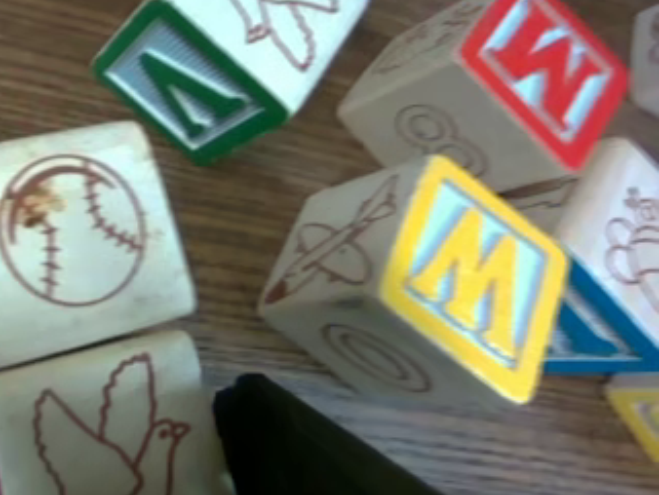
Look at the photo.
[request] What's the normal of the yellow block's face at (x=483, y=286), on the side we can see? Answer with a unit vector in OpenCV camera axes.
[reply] x=0.61, y=-0.19, z=-0.77
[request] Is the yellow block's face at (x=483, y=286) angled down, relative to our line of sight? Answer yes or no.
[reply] no
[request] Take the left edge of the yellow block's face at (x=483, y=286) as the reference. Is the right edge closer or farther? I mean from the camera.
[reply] farther
